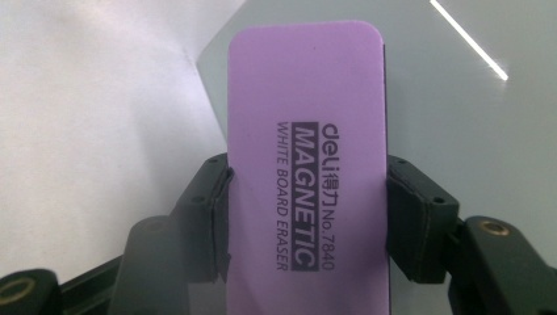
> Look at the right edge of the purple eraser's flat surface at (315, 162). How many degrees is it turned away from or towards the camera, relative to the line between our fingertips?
towards by 7°
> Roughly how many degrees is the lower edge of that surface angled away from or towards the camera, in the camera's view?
towards by 1°
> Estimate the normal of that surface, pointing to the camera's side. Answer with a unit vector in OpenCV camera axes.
[-0.12, -0.03, -0.99]
